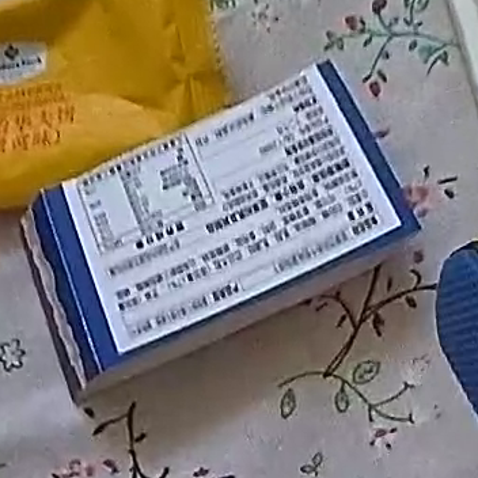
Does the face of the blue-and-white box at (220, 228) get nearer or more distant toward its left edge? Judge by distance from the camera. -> More distant.
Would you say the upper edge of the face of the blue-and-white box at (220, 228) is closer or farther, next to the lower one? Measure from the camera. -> Farther.
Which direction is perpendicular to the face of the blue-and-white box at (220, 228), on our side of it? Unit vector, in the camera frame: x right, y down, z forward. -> [-0.18, -0.29, -0.94]
